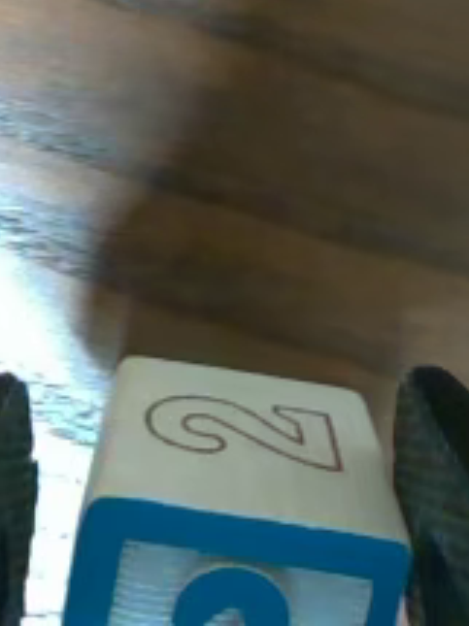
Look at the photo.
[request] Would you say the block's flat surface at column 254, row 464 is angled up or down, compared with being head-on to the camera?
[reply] Up
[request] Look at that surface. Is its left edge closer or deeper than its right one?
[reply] Closer
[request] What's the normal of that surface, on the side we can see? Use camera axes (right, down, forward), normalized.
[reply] [0.19, -0.92, -0.35]
